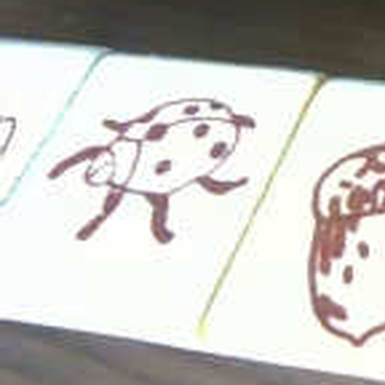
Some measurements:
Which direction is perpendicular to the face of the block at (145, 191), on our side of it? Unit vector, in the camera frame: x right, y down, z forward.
(-0.70, -0.30, -0.64)
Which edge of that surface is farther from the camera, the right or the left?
the left edge
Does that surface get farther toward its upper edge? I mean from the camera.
yes
